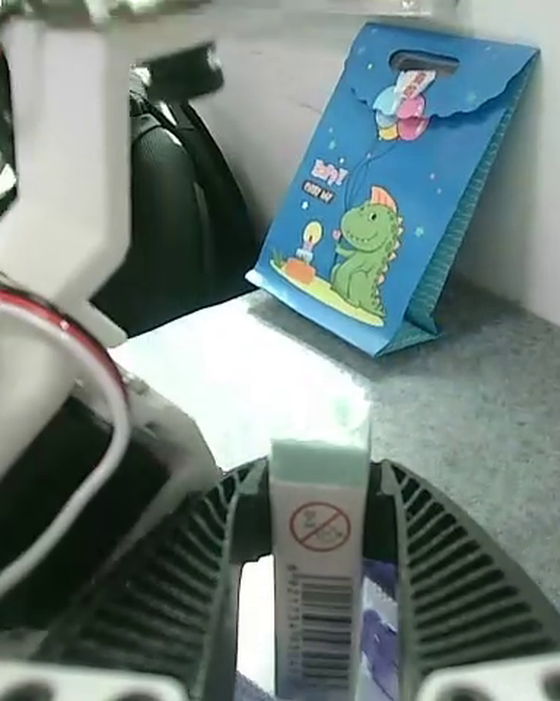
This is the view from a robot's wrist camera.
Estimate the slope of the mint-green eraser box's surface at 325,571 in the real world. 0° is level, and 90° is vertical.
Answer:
81°
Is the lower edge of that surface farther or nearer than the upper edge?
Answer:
Farther
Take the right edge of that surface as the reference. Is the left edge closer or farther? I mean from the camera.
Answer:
Farther
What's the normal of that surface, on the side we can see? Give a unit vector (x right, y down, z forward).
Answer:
(-0.23, 0.41, -0.88)
